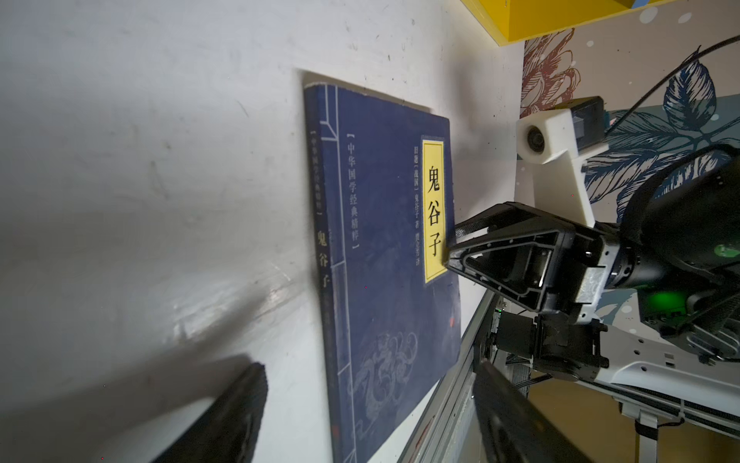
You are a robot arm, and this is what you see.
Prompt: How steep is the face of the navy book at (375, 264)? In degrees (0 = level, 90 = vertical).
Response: 4°

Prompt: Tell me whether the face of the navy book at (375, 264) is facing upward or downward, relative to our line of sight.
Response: down

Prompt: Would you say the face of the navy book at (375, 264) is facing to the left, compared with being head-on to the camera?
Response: no

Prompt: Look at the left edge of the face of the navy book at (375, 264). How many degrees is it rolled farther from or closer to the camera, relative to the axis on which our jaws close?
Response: closer by 49°

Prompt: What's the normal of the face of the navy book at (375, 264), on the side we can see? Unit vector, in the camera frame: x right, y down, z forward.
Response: (0.77, 0.09, -0.63)

